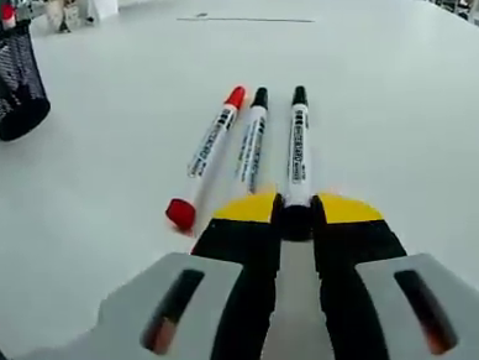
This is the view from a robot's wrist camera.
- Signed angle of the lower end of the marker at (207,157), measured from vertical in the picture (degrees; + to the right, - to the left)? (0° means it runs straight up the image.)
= -24
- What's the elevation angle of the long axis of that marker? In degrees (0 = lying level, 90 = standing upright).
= 1°.
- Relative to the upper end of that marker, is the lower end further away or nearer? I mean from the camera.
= Nearer.
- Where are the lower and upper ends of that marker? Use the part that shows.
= (177,228) and (240,86)
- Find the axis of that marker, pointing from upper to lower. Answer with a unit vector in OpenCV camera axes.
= [-0.22, 0.75, -0.63]
